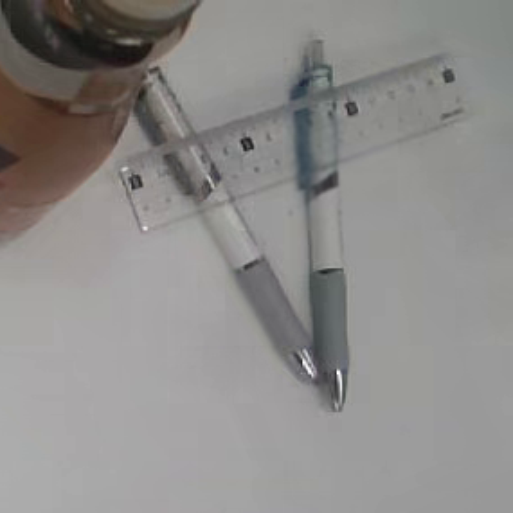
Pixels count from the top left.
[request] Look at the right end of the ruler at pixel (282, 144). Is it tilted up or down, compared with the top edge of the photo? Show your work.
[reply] Ends: right (461, 83); left (126, 197)
Result: up
